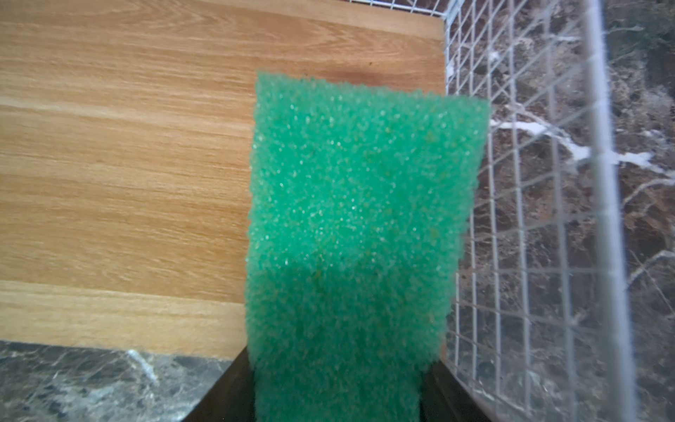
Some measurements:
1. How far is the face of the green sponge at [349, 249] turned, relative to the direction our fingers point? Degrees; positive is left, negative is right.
2
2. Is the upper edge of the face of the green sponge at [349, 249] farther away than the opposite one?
no
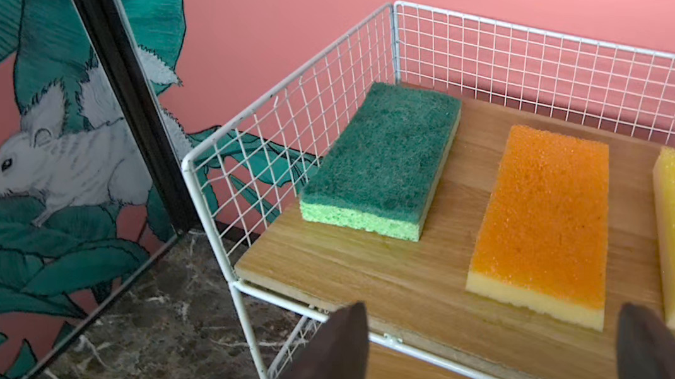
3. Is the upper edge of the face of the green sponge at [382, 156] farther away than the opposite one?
yes
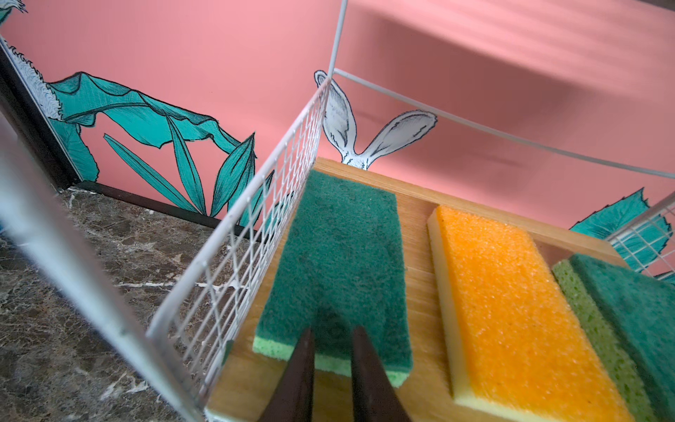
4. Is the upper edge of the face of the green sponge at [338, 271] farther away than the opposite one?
yes
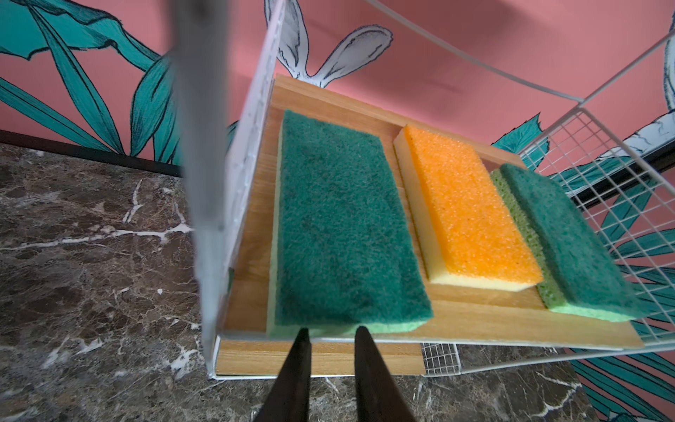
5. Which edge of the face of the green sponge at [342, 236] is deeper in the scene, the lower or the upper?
the upper edge
